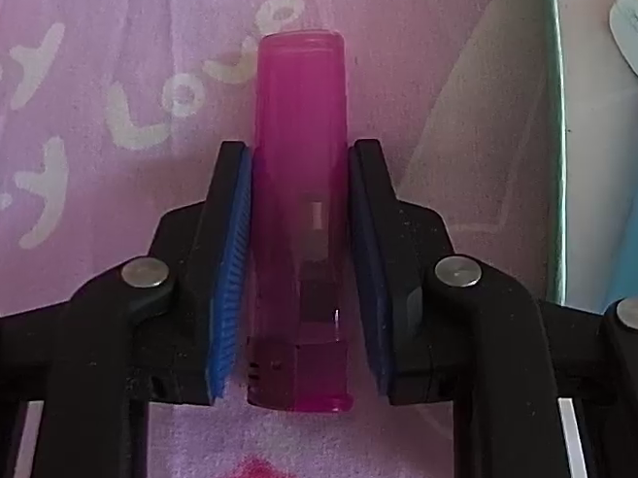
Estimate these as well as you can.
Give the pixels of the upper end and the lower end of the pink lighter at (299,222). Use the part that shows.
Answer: (306,31) and (291,411)
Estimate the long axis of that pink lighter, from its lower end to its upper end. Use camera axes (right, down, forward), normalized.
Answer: (0.03, -1.00, 0.03)
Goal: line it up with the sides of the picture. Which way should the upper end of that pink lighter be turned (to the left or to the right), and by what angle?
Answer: turn it 2 degrees to the left
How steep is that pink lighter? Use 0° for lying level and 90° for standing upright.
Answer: 5 degrees
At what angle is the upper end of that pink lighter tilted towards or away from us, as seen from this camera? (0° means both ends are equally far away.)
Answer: 3 degrees away from us
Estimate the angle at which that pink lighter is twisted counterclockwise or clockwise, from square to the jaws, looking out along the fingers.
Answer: 3 degrees clockwise
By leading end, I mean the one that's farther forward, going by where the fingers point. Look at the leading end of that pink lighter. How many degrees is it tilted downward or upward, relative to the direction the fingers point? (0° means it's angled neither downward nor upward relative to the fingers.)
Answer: 51 degrees upward
